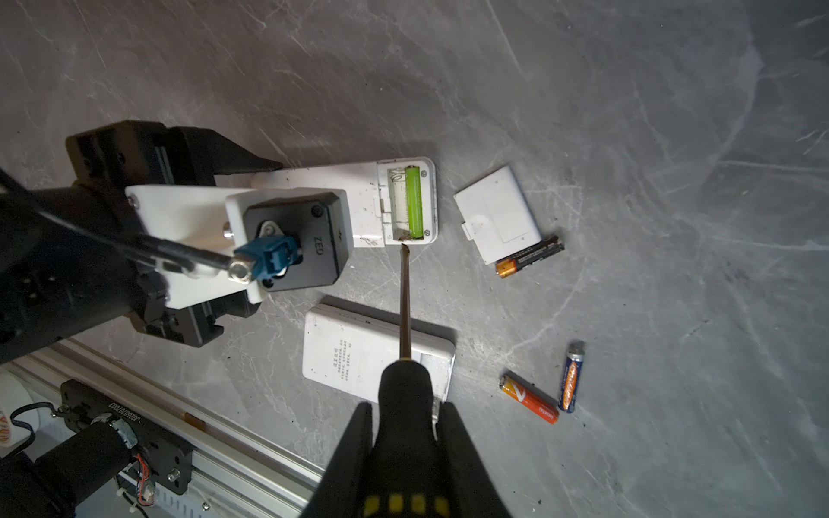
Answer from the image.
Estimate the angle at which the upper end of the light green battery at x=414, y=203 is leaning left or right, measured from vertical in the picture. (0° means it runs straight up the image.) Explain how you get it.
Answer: Ends: upper x=412, y=165; lower x=416, y=239
Result: left by 4°
